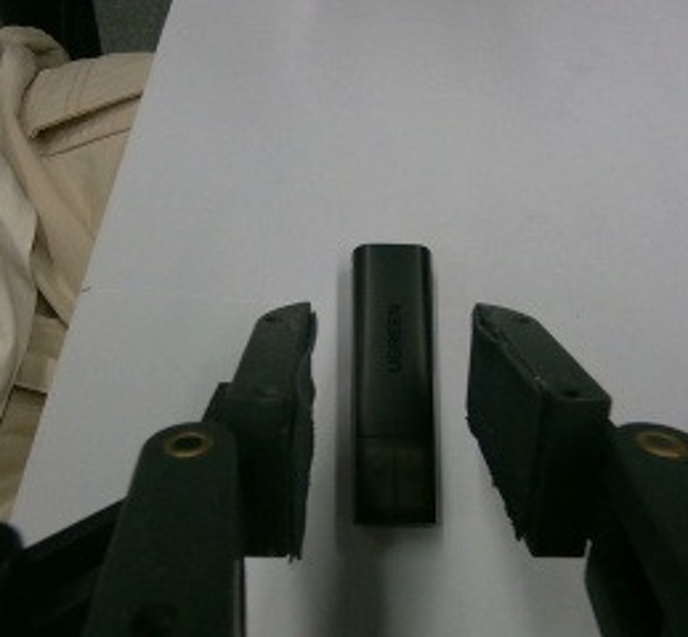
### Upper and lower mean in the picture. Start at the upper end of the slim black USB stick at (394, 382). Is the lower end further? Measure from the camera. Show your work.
Ends: lower (399, 527); upper (390, 244)
Axis, upper to lower (right, down, forward): [-0.01, 0.91, -0.42]
Result: no

